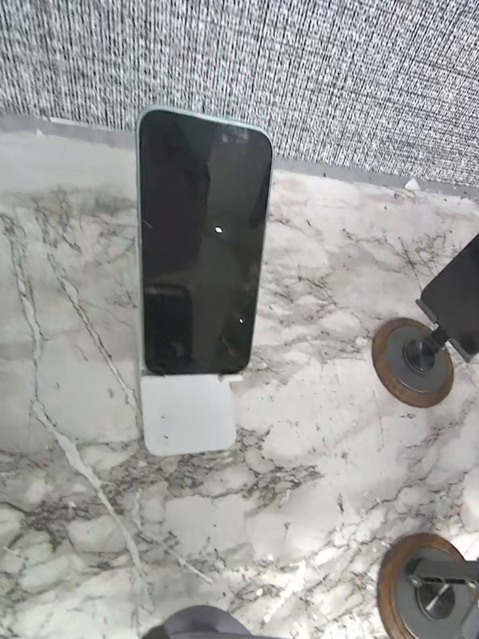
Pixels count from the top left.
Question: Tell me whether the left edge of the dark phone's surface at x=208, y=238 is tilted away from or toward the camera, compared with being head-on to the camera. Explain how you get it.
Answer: Normal (right, down, forward): (0.19, 0.44, -0.88)
Result: toward the camera

